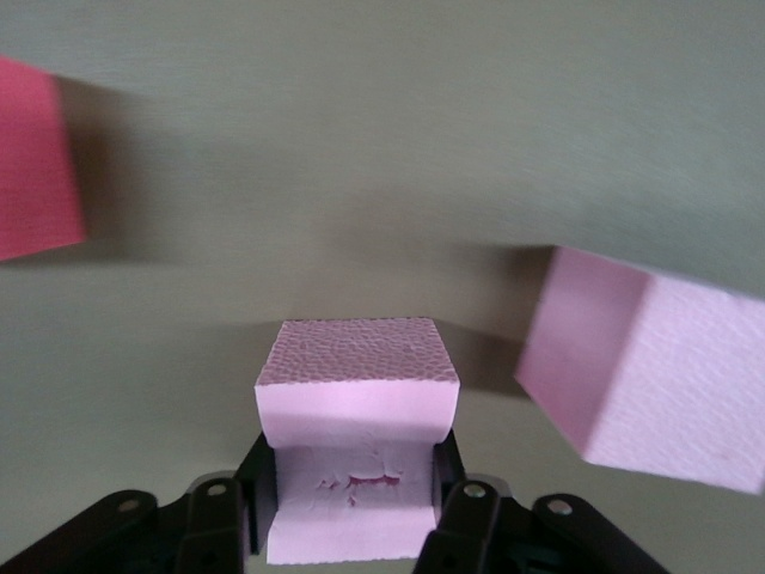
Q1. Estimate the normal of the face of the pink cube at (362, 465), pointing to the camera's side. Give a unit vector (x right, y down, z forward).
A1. (0.05, 0.25, -0.97)

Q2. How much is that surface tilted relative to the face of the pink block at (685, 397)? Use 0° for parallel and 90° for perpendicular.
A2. 1 degree

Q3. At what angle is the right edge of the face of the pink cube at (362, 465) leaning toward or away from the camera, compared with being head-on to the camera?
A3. away from the camera by 1 degree

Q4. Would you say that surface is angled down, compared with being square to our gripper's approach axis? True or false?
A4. true

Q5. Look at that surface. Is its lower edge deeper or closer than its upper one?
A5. deeper

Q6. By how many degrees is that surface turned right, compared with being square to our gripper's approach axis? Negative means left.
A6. 4

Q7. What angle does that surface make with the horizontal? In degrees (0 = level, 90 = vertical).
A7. 1 degree

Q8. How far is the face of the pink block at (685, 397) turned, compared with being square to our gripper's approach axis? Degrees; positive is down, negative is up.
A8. 10

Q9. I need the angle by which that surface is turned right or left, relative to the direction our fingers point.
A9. right by 2 degrees

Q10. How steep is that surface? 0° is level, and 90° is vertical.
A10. 0 degrees

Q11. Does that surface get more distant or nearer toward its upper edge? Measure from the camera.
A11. nearer

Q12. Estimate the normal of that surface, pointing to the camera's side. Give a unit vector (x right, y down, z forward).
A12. (0.03, 0.24, -0.97)

